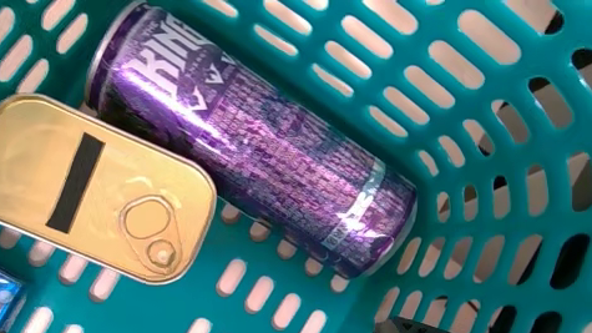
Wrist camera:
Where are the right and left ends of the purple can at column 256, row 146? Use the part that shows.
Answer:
column 395, row 249 and column 105, row 36
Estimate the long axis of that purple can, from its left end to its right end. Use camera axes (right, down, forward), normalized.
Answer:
(0.80, 0.59, 0.11)
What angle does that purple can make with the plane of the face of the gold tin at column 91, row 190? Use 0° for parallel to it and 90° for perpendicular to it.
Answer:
1 degree.
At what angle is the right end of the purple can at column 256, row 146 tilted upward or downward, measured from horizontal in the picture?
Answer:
Down by 36 degrees.
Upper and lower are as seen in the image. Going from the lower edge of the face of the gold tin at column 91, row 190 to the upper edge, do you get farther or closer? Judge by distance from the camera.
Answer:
Farther.
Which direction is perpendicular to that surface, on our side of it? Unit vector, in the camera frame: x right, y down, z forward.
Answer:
(0.26, -0.19, -0.95)
